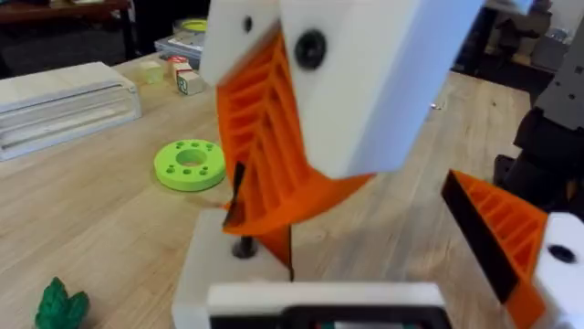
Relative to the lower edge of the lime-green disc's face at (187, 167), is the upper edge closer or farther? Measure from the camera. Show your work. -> Normal (right, down, forward): [0.12, -0.78, -0.61]
Result: Farther
